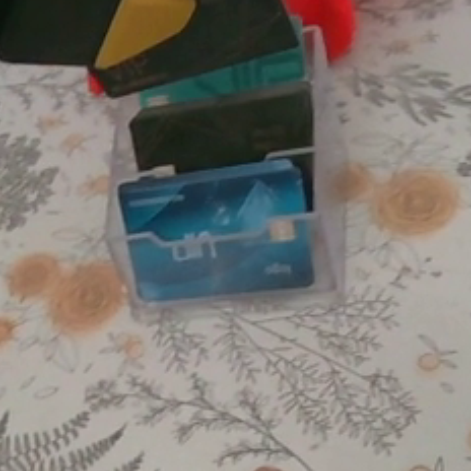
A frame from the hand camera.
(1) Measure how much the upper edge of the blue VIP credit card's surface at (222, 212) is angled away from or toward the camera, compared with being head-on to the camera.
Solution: Toward the camera by 6°.
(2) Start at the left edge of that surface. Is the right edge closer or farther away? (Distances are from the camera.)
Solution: Closer.
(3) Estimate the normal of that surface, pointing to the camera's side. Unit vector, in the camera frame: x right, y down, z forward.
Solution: x=-0.26, y=0.13, z=-0.96
